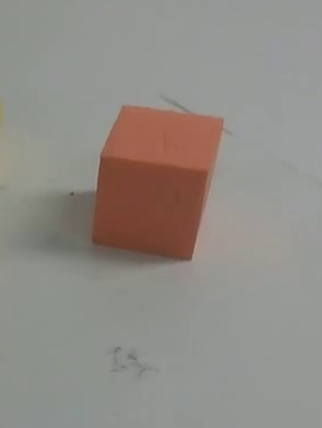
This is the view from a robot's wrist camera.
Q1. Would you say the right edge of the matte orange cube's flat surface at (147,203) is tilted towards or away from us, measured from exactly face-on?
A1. Towards us.

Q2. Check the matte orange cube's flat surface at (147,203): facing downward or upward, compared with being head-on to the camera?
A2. Downward.

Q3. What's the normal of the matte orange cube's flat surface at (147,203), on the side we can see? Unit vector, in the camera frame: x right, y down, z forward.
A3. (-0.16, 0.55, -0.82)

